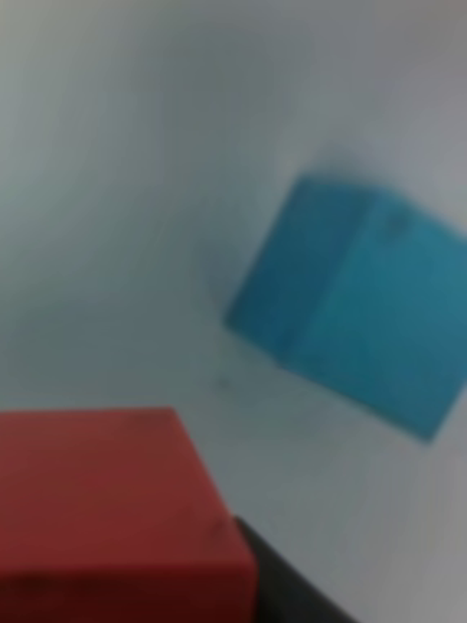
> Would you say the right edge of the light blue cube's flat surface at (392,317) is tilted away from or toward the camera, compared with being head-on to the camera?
away
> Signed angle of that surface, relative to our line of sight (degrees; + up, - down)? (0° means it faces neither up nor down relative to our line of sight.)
-15
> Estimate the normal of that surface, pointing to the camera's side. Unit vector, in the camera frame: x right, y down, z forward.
(0.35, 0.22, -0.91)
